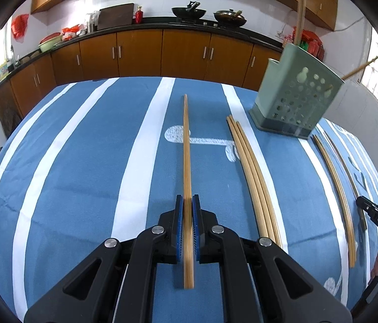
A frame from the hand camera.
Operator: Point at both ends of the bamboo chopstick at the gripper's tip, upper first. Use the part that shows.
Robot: (185, 94) and (188, 289)
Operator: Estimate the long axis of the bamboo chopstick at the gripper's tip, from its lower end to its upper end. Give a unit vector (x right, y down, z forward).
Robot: (-0.02, -0.77, 0.64)
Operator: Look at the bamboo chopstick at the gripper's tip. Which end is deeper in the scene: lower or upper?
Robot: the upper end
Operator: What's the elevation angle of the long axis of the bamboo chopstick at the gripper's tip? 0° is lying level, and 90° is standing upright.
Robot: 0°
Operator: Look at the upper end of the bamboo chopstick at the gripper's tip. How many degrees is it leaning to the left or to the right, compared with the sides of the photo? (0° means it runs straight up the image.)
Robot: 1° to the left
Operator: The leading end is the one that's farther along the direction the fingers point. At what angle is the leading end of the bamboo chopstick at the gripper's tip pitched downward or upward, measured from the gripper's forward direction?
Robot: 35° upward
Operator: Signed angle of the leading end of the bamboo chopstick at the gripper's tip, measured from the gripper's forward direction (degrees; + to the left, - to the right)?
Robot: 1
